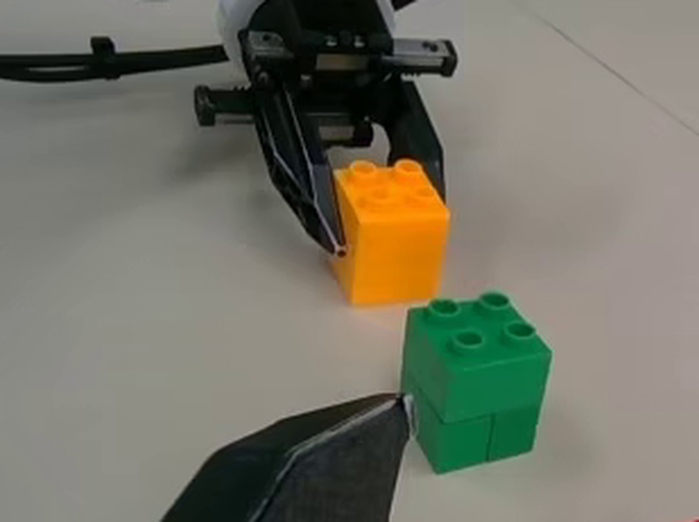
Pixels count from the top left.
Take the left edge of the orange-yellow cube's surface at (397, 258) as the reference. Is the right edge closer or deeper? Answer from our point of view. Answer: deeper
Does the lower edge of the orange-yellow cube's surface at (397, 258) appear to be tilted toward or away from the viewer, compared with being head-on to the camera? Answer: away
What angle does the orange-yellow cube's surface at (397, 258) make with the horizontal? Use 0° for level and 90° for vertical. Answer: 89 degrees
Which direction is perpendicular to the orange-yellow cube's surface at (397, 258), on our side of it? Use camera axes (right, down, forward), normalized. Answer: x=0.26, y=0.53, z=-0.81
